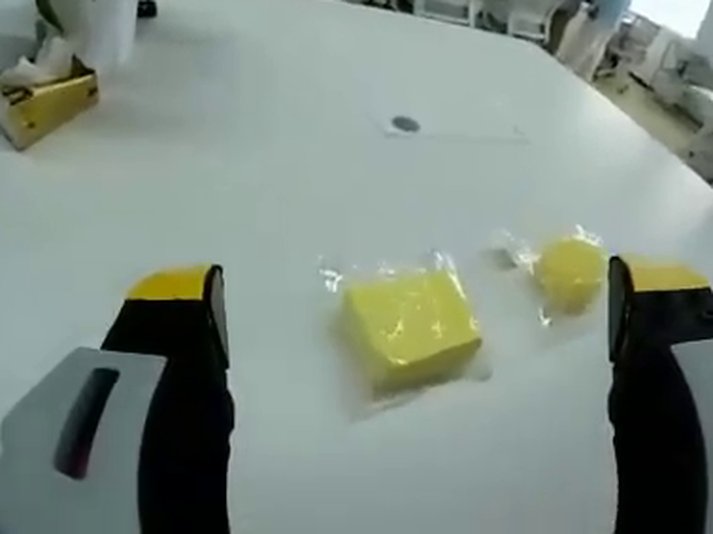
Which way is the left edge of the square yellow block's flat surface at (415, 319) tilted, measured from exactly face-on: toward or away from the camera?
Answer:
toward the camera
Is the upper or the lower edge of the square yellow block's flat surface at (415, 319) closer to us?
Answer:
the lower edge
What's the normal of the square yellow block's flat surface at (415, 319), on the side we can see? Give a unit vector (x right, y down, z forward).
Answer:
(0.19, -0.62, -0.77)
